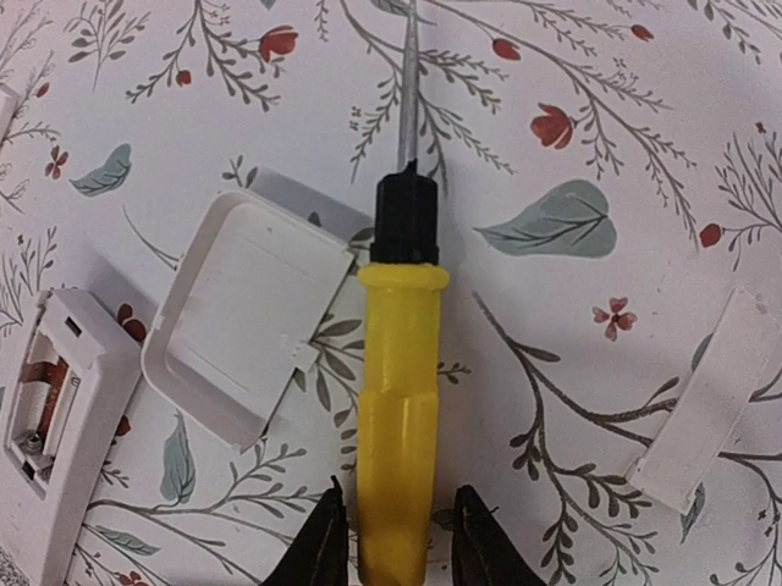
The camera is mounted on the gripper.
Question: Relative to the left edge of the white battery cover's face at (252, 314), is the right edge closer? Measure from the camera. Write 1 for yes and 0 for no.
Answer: 1

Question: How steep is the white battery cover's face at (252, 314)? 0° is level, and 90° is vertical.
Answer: 1°

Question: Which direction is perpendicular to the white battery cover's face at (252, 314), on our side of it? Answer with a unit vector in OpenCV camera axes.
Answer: [-0.08, -0.02, -1.00]

